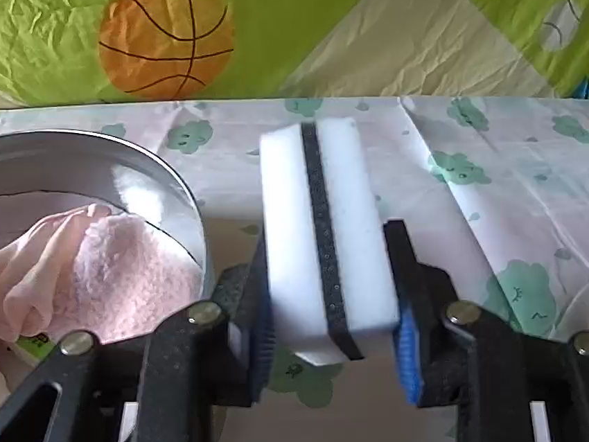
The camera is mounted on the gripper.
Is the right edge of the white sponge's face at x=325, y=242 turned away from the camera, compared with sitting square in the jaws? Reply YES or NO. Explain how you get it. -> Normal (right, down, forward): [-0.22, -0.40, -0.89]
Line between the fingertips: [1.00, 0.01, -0.08]
Result: NO
